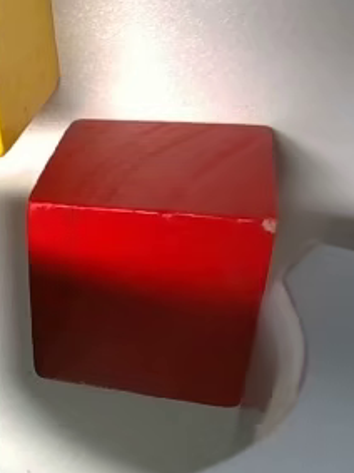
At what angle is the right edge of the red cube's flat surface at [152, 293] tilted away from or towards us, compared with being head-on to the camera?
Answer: Towards by 10 deg.
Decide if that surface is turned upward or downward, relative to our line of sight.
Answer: Down.
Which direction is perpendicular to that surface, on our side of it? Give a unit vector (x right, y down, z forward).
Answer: x=-0.11, y=0.42, z=-0.90
